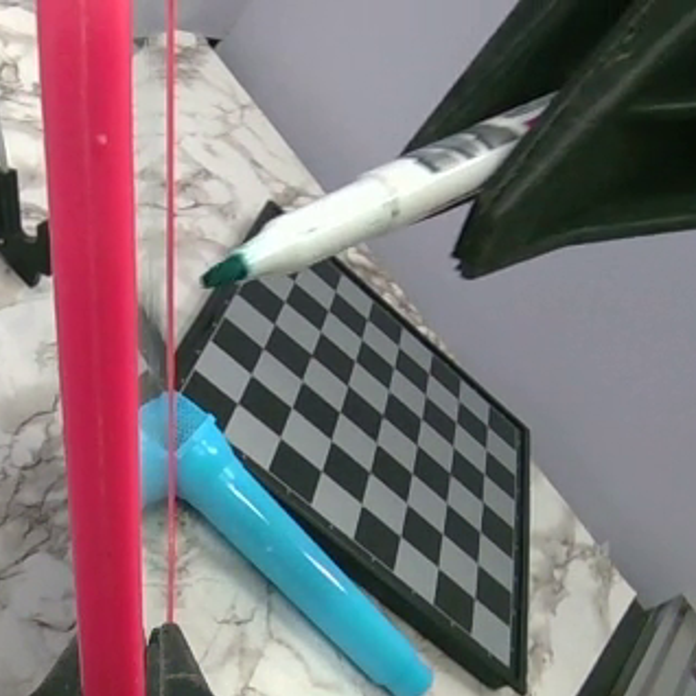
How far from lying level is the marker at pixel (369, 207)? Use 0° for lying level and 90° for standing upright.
22 degrees.
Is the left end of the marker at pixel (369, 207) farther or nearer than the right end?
Nearer.
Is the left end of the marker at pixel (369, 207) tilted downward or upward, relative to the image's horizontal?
Down.
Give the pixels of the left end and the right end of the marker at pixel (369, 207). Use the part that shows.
(204, 287) and (558, 116)
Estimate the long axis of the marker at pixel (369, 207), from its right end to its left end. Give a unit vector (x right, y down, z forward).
[-0.66, 0.37, -0.65]
